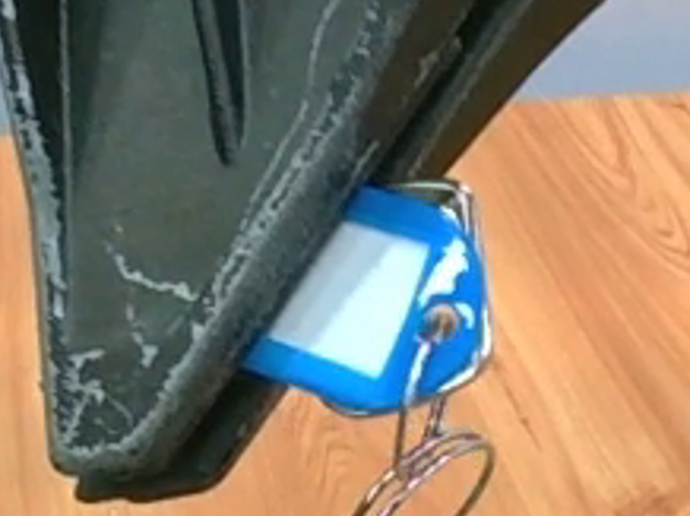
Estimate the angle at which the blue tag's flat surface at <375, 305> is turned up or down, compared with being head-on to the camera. Up by 17°
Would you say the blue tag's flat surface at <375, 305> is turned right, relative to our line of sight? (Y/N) N
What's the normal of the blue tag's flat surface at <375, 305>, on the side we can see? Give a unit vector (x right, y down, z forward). (-0.35, -0.31, -0.89)
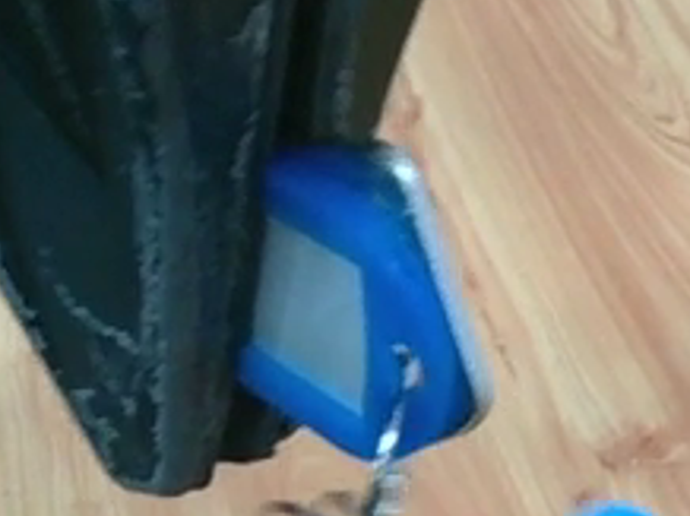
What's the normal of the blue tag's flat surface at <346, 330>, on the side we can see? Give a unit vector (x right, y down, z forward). (-0.68, 0.38, -0.62)
